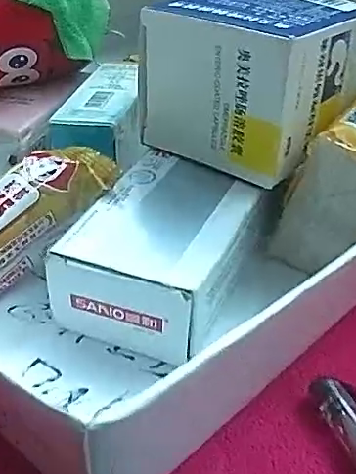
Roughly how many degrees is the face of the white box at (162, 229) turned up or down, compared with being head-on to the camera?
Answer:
54° up.
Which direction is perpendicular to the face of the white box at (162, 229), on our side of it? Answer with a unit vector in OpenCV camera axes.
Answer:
x=0.03, y=-0.81, z=-0.59
